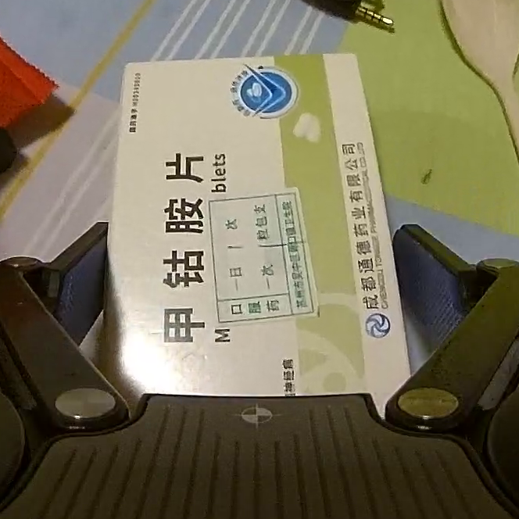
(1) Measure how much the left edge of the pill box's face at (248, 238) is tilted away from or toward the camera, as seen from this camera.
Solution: away by 4 degrees
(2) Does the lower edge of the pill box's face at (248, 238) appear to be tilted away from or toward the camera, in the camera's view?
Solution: toward
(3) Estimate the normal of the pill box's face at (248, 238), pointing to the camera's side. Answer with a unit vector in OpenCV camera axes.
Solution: [-0.05, -0.31, -0.95]
